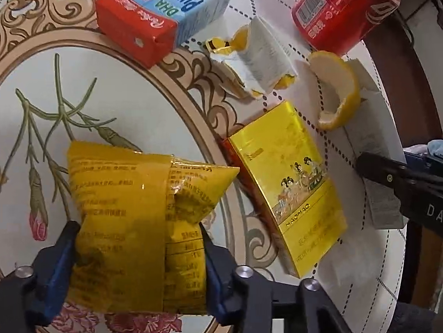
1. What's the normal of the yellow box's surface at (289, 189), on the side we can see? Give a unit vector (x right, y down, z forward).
x=0.38, y=-0.13, z=-0.92
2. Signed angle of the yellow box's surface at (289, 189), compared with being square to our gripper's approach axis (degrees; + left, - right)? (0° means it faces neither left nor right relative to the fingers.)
0
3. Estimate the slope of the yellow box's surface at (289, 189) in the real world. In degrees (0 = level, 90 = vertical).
3°
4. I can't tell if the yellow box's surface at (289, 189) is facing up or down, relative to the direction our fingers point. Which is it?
up
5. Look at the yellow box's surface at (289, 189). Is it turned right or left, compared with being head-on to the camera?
right
